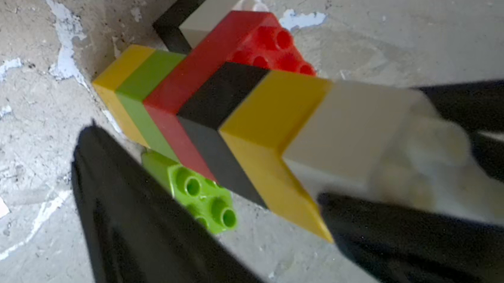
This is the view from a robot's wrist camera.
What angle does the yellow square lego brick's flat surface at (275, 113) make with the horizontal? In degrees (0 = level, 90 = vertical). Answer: 87 degrees
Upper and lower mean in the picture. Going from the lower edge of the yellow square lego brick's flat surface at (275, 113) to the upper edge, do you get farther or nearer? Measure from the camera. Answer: farther
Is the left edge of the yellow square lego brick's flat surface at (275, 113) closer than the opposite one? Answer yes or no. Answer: no
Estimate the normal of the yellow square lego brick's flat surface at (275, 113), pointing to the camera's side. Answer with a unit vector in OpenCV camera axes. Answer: (-0.46, -0.66, -0.60)
